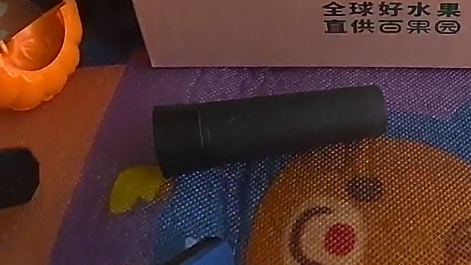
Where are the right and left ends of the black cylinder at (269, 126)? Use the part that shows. (385, 108) and (154, 144)
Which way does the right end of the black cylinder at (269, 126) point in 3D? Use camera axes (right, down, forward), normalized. x=0.99, y=-0.15, z=0.04
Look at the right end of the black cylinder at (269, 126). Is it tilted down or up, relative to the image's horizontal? up
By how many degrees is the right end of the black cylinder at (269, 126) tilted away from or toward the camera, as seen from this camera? away from the camera by 6 degrees
